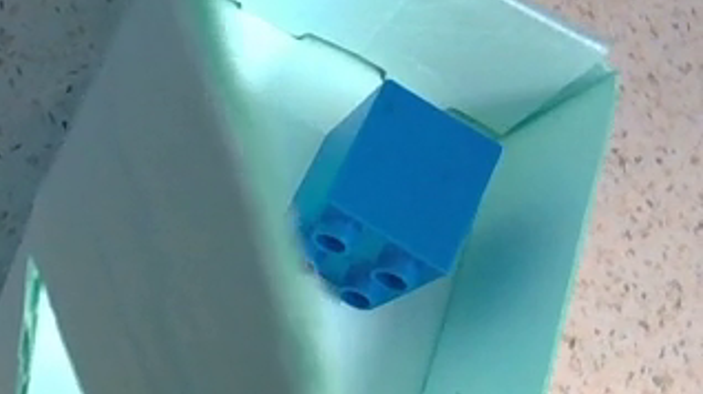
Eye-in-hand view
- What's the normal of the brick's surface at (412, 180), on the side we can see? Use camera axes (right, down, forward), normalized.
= x=0.46, y=-0.32, z=-0.82
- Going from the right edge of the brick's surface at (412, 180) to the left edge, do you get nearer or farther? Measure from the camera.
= Nearer.
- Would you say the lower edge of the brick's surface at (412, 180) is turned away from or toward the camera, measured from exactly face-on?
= Toward the camera.
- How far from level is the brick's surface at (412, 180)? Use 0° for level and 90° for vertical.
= 5 degrees.
